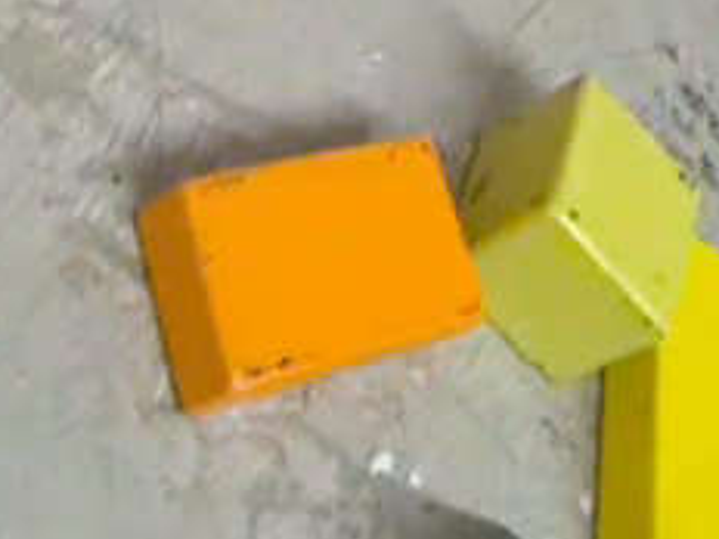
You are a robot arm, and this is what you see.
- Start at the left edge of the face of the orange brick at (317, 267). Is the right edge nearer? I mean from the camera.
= No
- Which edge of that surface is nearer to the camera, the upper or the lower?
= Lower
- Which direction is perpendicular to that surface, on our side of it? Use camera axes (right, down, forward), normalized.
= (0.65, -0.27, -0.71)
